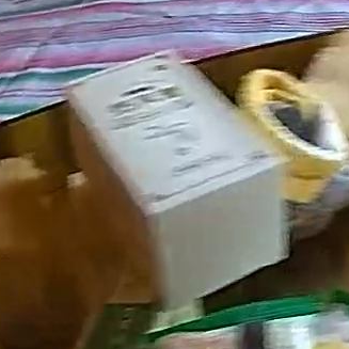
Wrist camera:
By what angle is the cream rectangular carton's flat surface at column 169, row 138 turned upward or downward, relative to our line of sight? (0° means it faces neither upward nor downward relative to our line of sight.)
Upward by 54°.
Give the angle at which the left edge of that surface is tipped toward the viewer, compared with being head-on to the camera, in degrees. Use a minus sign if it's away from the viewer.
-9
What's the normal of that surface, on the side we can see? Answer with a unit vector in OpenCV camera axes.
x=-0.09, y=-0.77, z=-0.63
